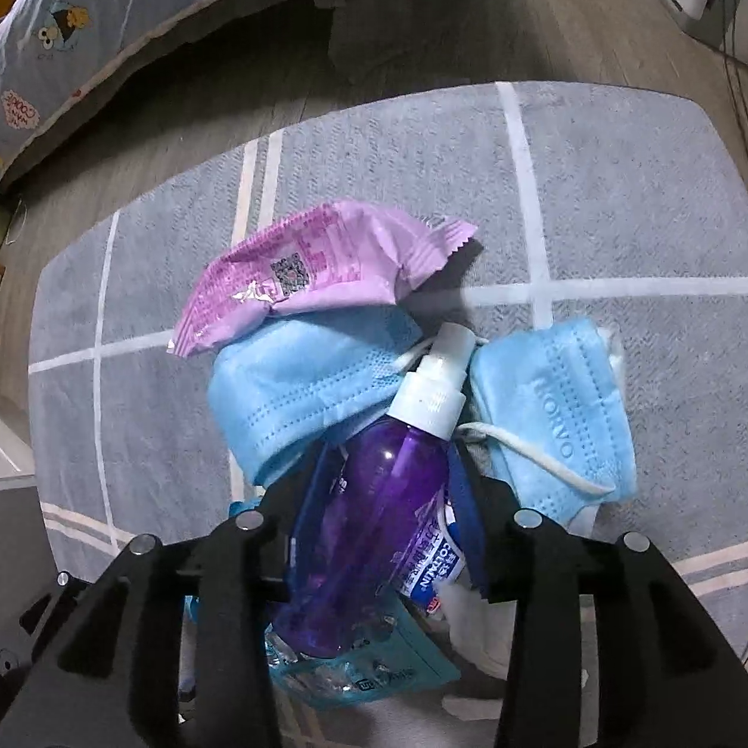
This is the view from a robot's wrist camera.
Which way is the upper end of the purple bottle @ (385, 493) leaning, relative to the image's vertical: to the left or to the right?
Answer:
Right.
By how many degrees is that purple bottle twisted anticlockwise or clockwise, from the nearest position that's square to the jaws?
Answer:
26° clockwise.
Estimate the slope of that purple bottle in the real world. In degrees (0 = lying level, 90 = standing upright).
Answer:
11°.
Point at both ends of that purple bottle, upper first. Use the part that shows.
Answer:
(458, 324) and (305, 655)
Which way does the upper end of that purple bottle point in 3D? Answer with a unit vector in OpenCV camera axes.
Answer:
[0.41, -0.90, 0.13]
